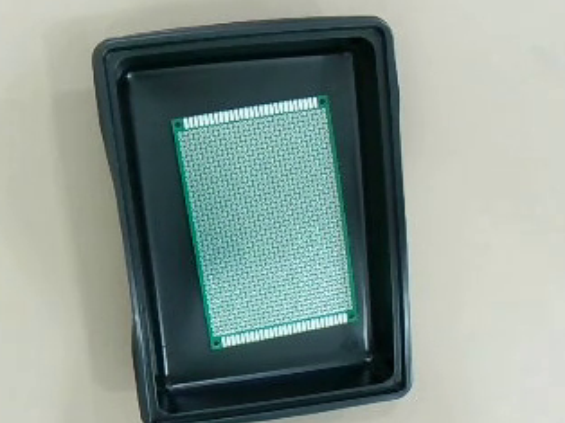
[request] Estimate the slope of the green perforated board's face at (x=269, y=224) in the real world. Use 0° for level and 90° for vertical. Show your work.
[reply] Normal (right, down, forward): x=0.20, y=0.11, z=-0.97
Up: x=0.21, y=0.10, z=-0.97
Result: 1°
